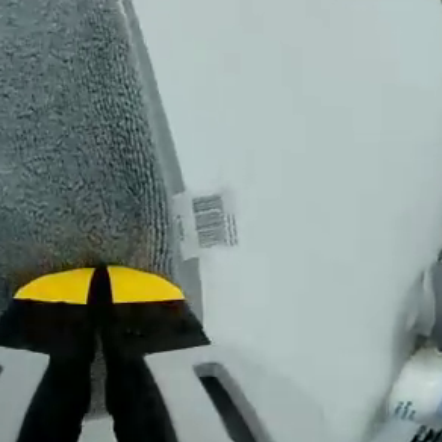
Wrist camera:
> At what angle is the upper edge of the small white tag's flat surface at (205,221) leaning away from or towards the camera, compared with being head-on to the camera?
Towards the camera by 5°.
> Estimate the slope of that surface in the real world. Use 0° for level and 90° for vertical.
3°.
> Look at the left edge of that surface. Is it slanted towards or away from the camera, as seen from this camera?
Towards the camera.
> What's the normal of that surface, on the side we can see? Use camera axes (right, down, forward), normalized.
x=0.61, y=0.06, z=-0.79
